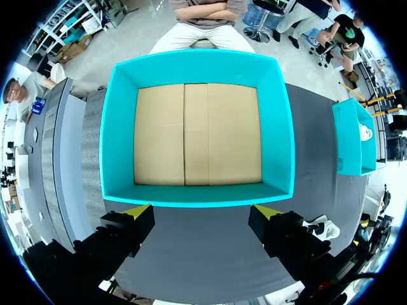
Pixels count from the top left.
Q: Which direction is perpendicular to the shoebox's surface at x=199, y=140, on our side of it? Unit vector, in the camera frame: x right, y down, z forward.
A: x=0.02, y=-0.03, z=-1.00
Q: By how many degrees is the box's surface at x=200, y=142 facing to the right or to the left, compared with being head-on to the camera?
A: 0 deg
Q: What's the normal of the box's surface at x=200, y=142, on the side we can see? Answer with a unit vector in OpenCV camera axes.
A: x=0.02, y=-0.03, z=-1.00
